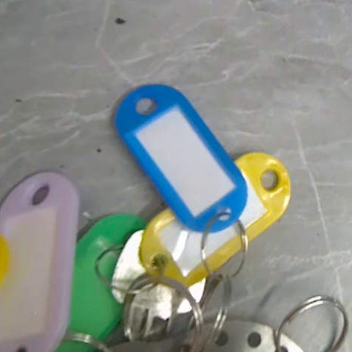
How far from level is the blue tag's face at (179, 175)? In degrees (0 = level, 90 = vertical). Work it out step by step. Normal (right, down, forward): [-0.10, -0.25, -0.96]
Up: [-0.02, -0.12, -0.99]
Result: 9 deg.
